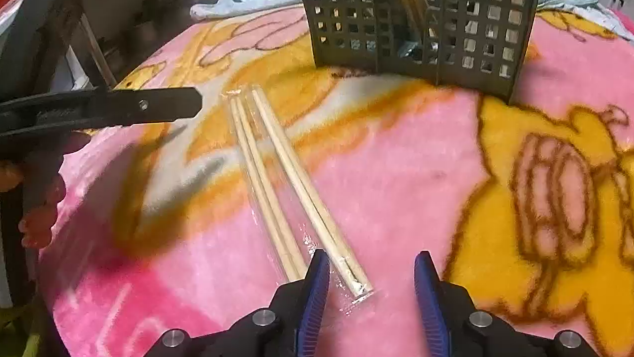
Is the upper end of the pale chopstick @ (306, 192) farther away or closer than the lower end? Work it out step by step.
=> Ends: upper (254, 88); lower (364, 294)
Axis, lower to upper (right, down, forward): (-0.38, -0.64, 0.66)
Result: farther away
